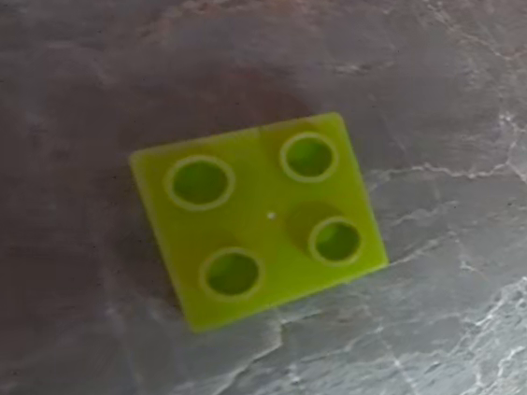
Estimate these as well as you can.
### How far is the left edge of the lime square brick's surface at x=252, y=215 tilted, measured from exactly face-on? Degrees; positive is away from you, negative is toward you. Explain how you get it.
Normal (right, down, forward): [0.04, -0.06, -1.00]
Result: -2

